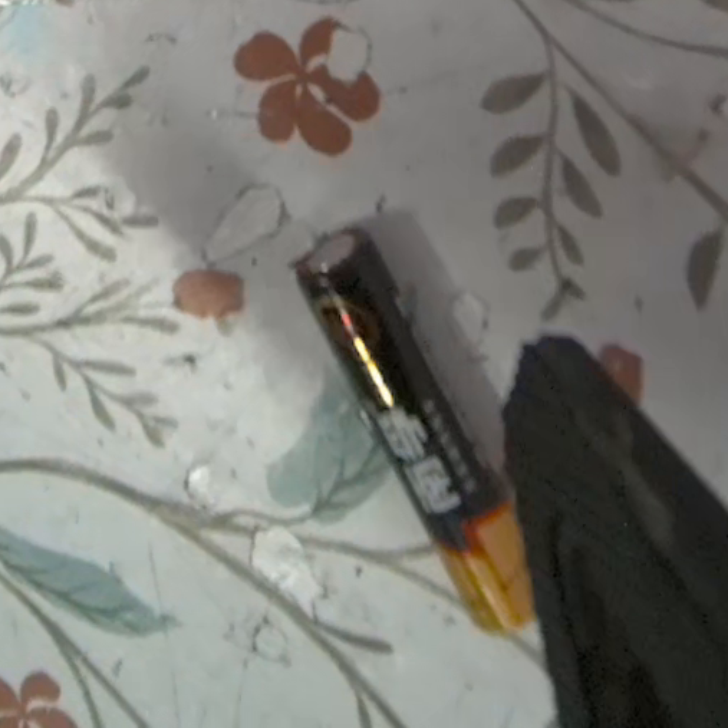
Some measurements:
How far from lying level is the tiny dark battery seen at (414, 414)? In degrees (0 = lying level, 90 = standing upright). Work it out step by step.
Ends: lower (528, 623); upper (319, 240)
Axis, upper to lower (right, down, forward): (0.47, 0.76, 0.44)
Up: (-0.09, 0.51, -0.86)
Result: 2 degrees

